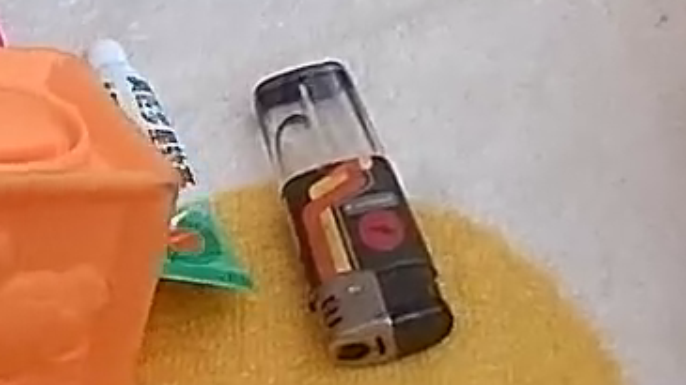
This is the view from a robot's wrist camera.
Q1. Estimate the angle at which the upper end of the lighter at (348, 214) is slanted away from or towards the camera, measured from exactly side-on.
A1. away by 51 deg

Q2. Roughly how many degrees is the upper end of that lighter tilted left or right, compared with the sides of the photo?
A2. left by 20 deg

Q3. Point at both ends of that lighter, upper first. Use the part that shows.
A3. (294, 66) and (400, 362)

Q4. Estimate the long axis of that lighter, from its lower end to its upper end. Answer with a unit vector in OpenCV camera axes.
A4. [-0.22, -0.59, 0.78]

